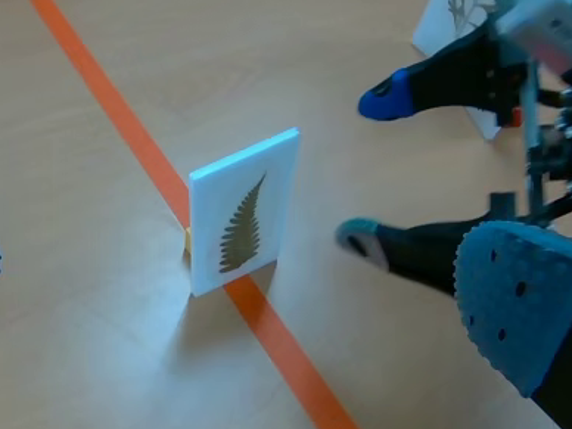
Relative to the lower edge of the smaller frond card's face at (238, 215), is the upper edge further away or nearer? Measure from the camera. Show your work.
Normal (right, down, forward): (0.61, 0.61, -0.51)
Result: nearer
